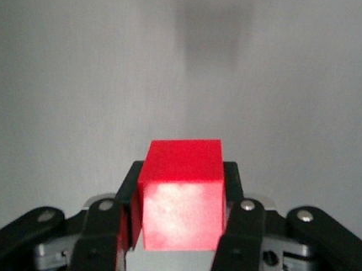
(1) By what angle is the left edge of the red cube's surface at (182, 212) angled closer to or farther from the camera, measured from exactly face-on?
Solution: 3° farther from the camera
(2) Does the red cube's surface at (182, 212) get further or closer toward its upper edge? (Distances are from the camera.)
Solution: Closer
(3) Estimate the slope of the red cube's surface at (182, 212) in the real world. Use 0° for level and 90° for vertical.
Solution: 5°
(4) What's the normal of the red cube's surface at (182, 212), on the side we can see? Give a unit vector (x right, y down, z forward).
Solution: (-0.04, 0.41, -0.91)
